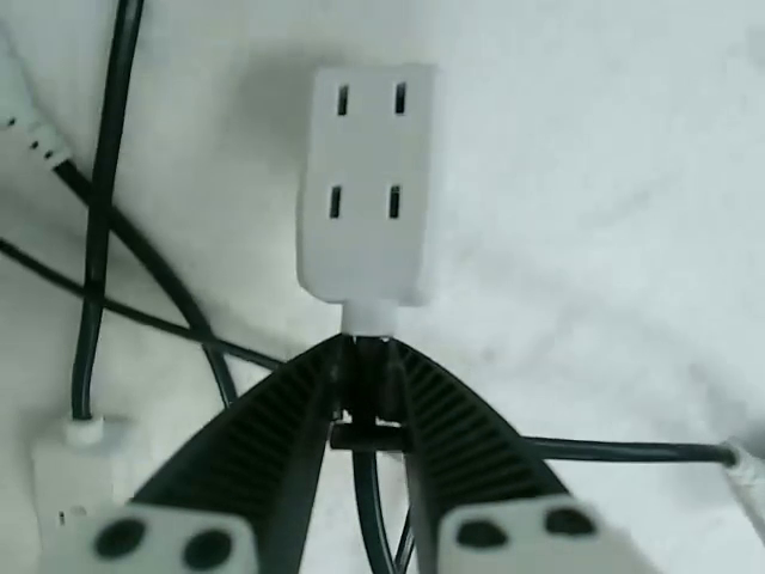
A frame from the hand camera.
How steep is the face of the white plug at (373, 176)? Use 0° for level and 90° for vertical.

26°

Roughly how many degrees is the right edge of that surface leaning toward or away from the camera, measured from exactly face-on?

8° toward

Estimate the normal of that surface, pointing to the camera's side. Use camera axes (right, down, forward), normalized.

x=-0.11, y=-0.04, z=-0.99

